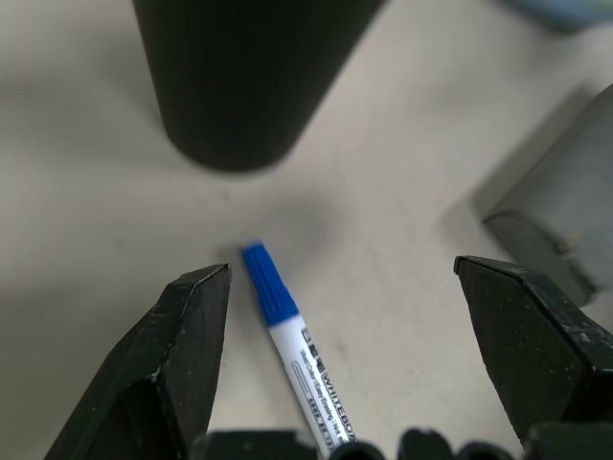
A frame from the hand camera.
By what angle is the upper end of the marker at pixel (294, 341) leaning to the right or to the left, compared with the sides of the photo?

Left by 23 degrees

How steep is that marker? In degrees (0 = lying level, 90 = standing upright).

3 degrees

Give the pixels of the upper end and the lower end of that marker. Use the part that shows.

(253, 244) and (340, 450)

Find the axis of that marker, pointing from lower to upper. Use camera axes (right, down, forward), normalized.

[-0.41, -0.88, 0.23]

